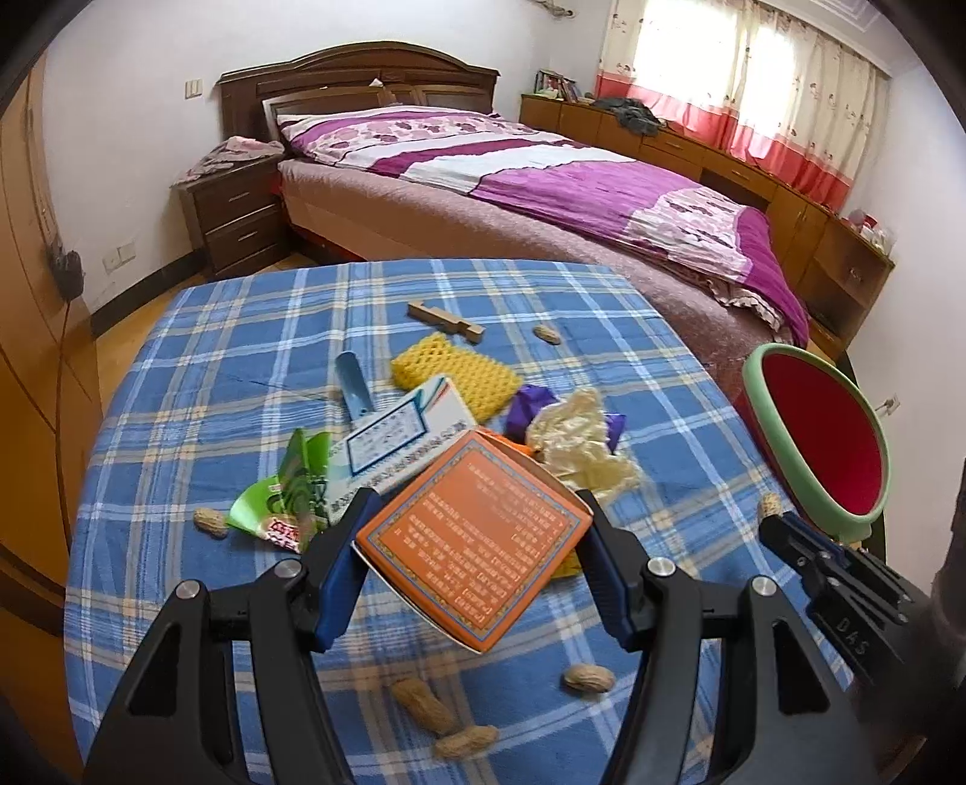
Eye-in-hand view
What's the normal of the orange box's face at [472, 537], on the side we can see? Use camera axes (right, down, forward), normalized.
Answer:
(0.11, -0.59, -0.80)
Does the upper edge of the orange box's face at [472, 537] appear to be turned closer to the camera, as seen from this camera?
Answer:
No
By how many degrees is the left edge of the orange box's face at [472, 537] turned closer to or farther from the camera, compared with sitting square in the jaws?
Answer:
5 degrees closer
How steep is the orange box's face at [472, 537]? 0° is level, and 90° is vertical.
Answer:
8 degrees
